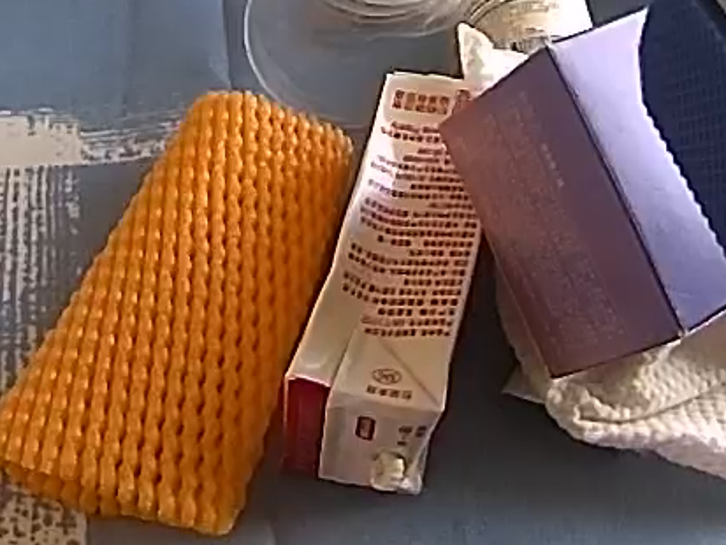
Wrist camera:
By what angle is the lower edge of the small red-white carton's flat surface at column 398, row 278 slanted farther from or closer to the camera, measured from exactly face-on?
36° closer to the camera.
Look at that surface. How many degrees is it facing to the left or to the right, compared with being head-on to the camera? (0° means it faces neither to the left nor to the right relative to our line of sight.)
6° to the right.
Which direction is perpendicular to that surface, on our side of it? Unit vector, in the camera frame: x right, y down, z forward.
[0.07, -0.59, -0.81]
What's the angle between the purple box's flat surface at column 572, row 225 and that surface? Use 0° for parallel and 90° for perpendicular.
82°.
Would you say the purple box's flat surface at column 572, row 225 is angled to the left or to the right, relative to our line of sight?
To the left.
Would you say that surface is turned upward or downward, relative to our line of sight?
Downward.
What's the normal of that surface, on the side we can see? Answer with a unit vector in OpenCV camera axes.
[-0.82, 0.32, -0.48]
